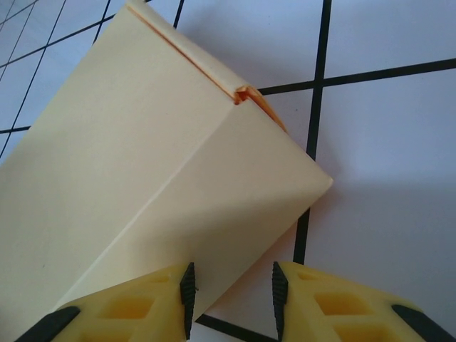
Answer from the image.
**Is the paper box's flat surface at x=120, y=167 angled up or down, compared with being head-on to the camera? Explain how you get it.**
Normal (right, down, forward): (-0.50, -0.31, -0.81)
Result: up

